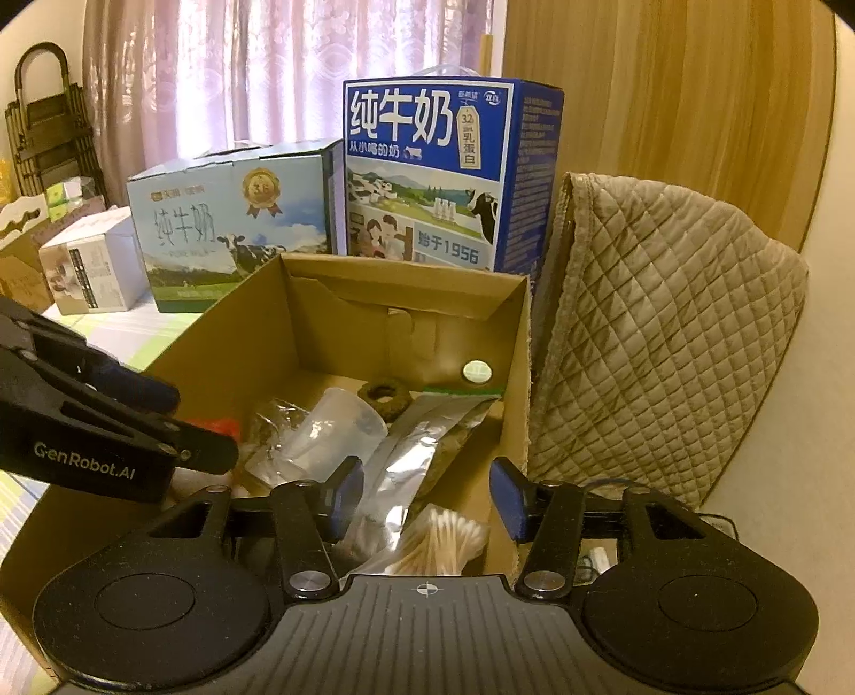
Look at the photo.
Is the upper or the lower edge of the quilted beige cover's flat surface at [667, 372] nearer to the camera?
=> The upper edge
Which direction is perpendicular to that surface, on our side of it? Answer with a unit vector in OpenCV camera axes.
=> [-0.10, 0.45, -0.89]
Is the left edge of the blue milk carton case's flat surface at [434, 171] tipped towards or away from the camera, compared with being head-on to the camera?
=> Away from the camera
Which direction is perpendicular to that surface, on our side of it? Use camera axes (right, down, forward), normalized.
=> [-0.65, 0.41, -0.63]
